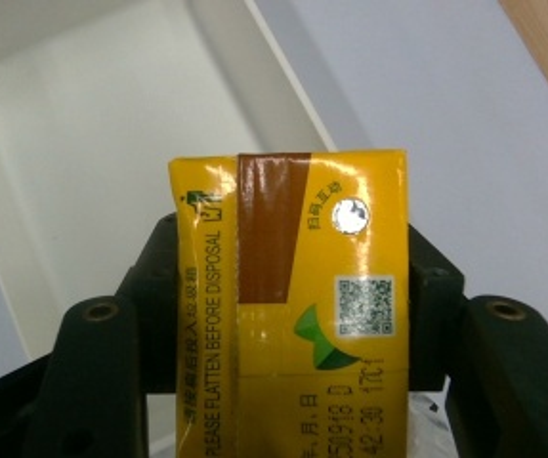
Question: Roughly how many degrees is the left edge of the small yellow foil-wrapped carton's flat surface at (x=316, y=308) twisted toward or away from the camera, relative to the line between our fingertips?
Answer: toward the camera by 1°

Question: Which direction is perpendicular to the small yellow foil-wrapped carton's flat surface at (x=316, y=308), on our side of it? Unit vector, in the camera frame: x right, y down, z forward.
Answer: x=0.06, y=-0.01, z=-1.00

